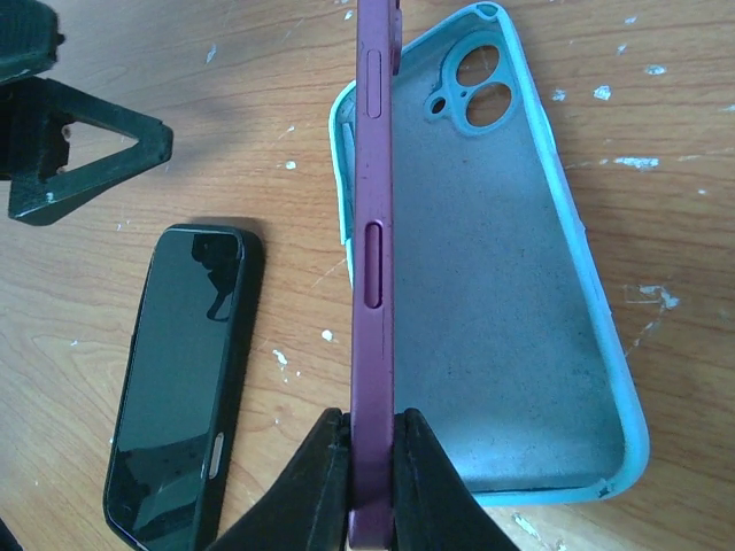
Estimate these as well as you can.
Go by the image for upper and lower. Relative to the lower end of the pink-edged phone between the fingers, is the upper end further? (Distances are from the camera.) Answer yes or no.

Yes.

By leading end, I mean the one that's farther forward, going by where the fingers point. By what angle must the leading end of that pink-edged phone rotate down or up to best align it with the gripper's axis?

Turn it 47° down.

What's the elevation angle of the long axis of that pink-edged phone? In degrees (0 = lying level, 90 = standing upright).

4°.

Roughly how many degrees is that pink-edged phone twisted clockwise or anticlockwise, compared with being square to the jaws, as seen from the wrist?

1° clockwise.

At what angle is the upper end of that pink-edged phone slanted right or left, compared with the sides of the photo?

0°.

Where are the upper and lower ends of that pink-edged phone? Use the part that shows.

372,0 and 373,548

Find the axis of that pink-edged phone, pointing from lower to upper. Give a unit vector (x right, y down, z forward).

x=0.00, y=-0.96, z=0.27

